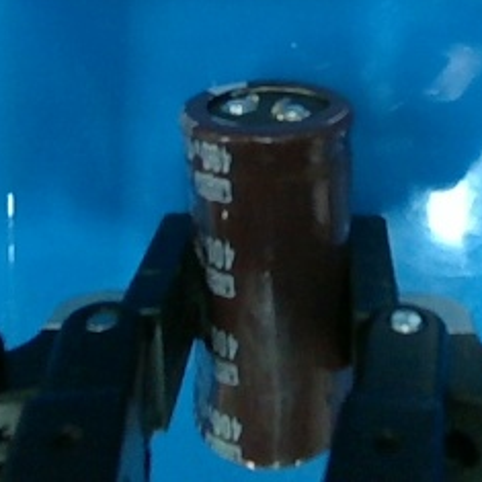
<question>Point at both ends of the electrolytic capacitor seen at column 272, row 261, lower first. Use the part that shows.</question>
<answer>column 284, row 468 and column 260, row 80</answer>
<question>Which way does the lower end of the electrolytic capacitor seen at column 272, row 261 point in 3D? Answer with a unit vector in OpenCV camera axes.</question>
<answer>(0.08, 0.88, 0.46)</answer>
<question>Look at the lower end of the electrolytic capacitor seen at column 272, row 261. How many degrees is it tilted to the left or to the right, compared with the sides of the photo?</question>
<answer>Right by 4 deg</answer>
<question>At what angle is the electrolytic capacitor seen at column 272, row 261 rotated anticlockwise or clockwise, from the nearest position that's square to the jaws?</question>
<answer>Anticlockwise by 1 deg</answer>
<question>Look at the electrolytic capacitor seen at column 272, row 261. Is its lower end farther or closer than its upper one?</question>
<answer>Farther</answer>
